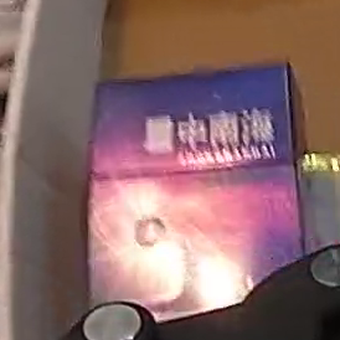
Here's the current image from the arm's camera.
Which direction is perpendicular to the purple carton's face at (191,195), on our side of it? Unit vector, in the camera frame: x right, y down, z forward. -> x=-0.31, y=-0.38, z=-0.87
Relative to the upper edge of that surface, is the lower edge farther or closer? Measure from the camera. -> closer
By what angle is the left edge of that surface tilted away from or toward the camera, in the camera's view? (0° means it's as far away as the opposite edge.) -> 18 deg away
